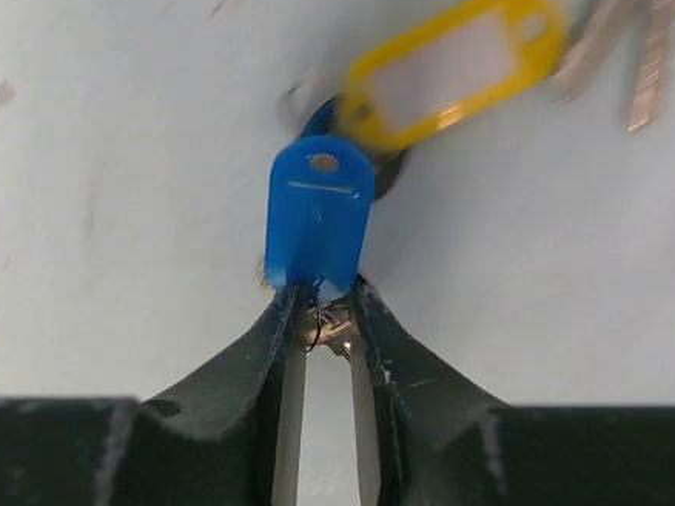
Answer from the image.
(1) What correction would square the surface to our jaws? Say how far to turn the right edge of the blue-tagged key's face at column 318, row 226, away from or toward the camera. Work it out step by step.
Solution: Normal (right, down, forward): (-0.07, 0.43, -0.90)
Line between the fingertips: (1.00, -0.01, 0.00)
Result: turn it 4° away from the camera
